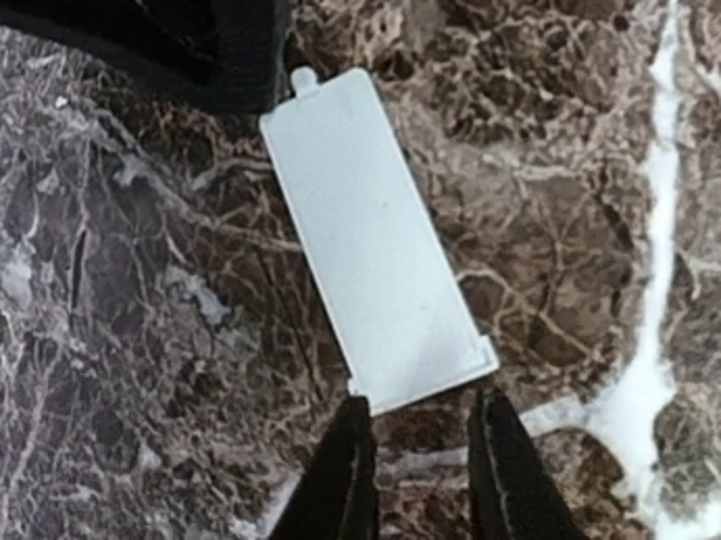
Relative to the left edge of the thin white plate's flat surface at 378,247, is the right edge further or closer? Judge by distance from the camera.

closer

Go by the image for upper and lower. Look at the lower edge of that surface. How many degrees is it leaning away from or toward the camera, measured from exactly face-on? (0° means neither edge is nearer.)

3° toward

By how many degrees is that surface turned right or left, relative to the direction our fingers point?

13° left

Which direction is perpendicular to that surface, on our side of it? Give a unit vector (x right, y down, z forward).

[-0.25, -0.02, -0.97]

